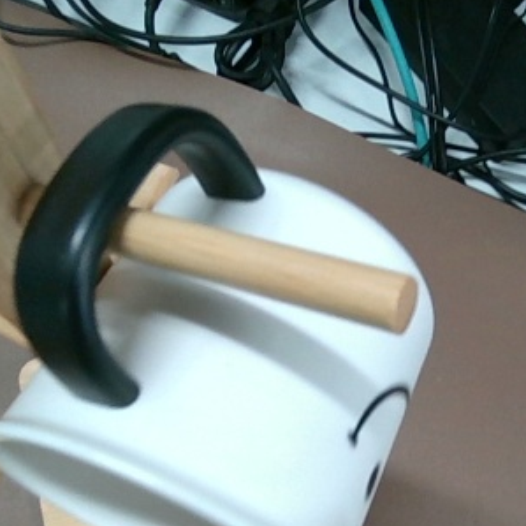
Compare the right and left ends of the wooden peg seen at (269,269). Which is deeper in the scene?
the left end
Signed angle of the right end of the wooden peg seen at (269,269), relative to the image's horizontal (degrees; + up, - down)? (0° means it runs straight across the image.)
-15
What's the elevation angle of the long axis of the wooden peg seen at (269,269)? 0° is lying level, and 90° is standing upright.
26 degrees
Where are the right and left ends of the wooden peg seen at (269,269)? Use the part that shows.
(415,308) and (114,228)
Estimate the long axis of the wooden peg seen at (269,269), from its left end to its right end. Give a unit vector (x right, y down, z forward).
x=0.78, y=0.20, z=-0.59
